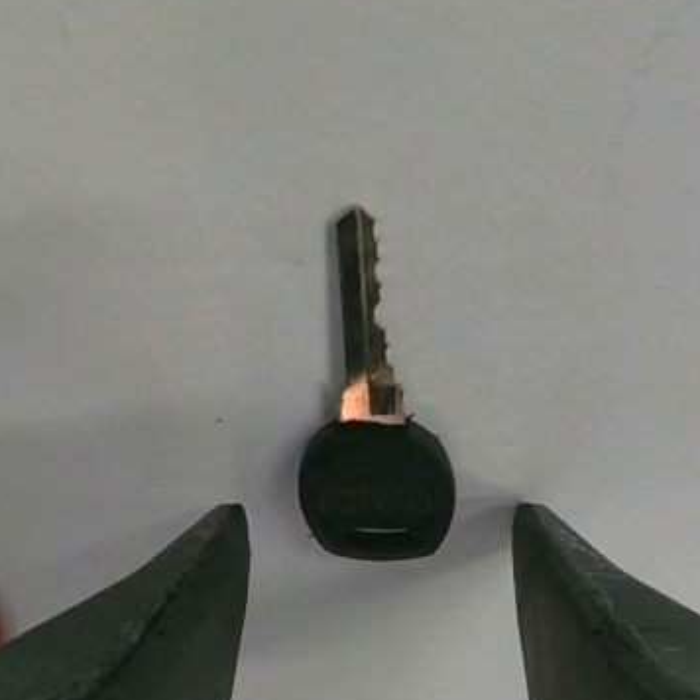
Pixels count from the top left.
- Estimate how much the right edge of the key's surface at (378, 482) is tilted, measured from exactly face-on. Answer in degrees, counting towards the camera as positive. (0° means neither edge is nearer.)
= 5
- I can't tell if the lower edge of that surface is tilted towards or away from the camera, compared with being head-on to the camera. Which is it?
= away from the camera
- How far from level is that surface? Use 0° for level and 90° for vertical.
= 12°
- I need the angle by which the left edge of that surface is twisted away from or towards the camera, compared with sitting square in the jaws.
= 3° away from the camera
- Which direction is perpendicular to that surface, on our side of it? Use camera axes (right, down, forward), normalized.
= (-0.10, 0.33, -0.94)
